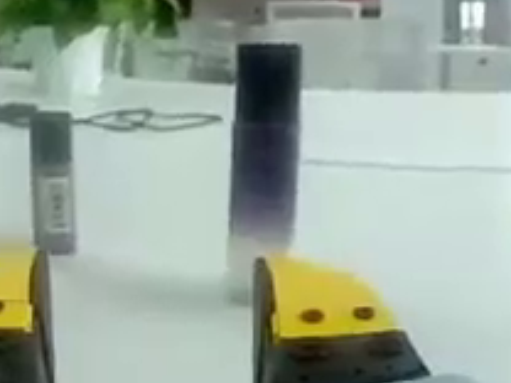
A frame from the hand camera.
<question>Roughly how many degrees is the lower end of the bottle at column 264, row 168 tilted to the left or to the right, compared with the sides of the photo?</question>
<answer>Left by 6°.</answer>
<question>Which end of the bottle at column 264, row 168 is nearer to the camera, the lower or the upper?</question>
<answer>Upper.</answer>
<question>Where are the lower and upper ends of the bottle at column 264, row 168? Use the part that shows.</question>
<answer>column 249, row 294 and column 274, row 42</answer>
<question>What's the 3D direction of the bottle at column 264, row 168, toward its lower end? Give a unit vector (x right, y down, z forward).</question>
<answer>[-0.08, 0.94, 0.33]</answer>
